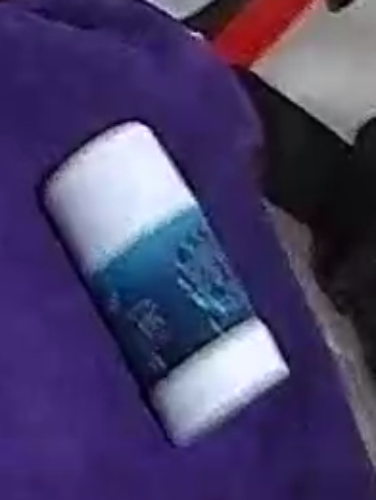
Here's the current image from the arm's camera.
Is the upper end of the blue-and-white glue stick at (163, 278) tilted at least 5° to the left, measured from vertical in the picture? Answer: yes
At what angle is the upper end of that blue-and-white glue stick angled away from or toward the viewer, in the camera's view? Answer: 8° away
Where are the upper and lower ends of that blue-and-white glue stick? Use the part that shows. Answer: (89, 141) and (228, 420)
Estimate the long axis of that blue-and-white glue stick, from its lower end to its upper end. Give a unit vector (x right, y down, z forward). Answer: (-0.50, -0.85, 0.15)
